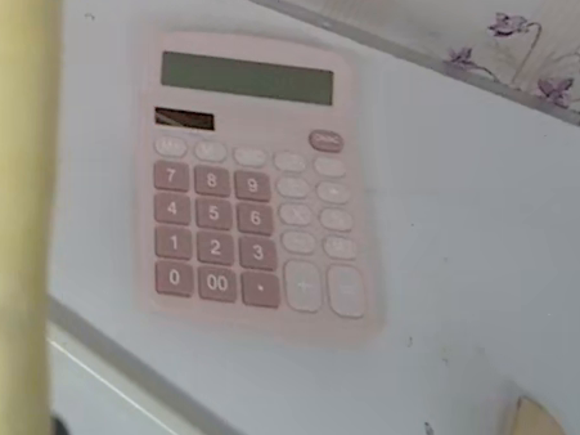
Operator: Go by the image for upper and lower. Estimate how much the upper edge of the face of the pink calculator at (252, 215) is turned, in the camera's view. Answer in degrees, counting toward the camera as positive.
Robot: -22
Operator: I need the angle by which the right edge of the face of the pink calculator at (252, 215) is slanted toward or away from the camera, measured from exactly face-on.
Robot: Away from the camera by 19 degrees.
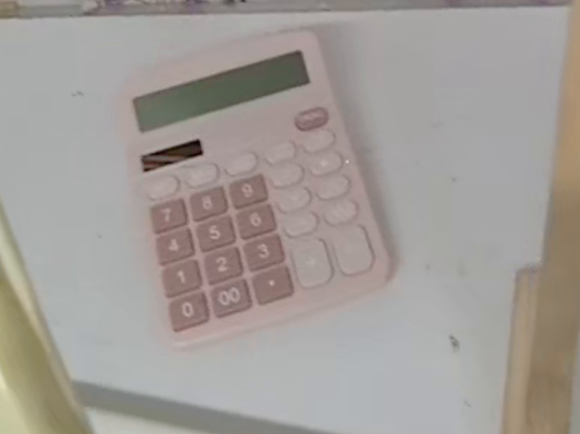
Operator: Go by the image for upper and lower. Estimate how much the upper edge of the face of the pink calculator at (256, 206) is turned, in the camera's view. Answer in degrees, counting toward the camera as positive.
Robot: -27
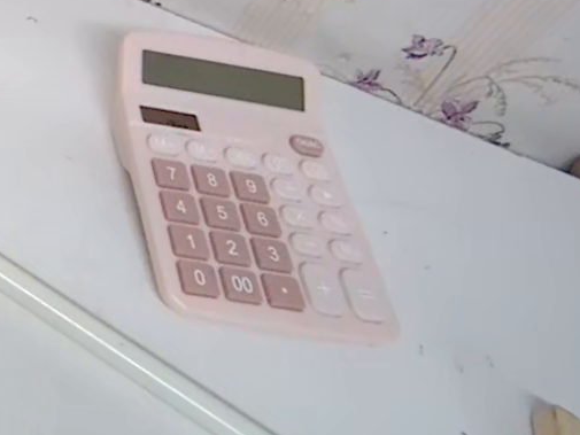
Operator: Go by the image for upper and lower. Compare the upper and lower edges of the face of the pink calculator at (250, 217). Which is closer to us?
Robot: The lower edge.
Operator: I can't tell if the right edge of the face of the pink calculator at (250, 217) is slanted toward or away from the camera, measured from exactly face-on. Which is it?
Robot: Away from the camera.
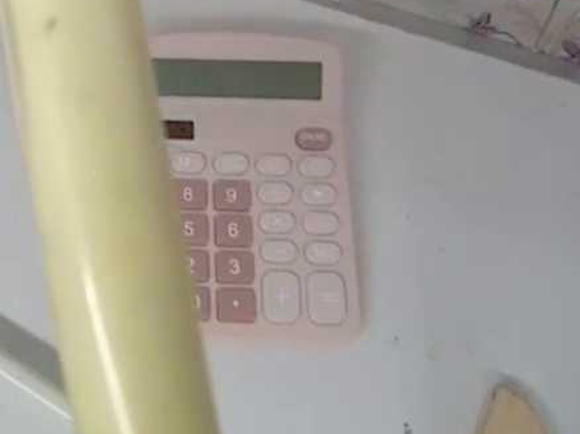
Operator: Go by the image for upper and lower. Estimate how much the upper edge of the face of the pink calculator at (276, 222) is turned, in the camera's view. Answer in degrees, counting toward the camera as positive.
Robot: -18
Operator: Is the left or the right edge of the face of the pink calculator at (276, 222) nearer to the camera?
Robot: The left edge.
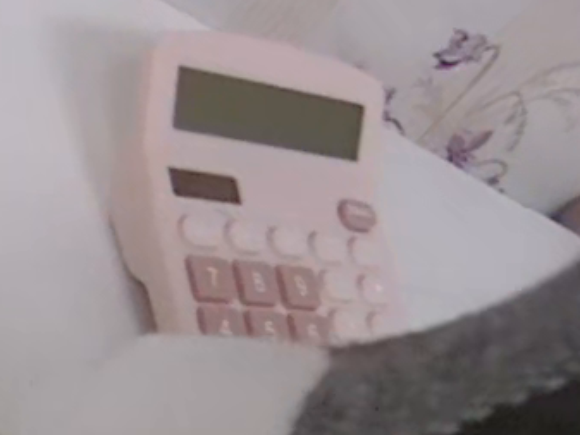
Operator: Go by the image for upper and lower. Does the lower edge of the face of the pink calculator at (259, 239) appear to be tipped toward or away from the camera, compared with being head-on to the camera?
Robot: Toward the camera.
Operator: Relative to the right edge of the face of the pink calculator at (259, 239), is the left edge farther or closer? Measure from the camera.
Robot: Closer.
